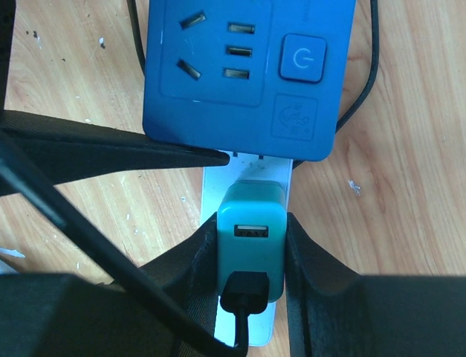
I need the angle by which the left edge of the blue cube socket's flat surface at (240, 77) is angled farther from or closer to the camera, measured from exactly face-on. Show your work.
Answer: Normal (right, down, forward): x=-0.18, y=0.22, z=-0.96
Result: Farther from the camera by 9 deg
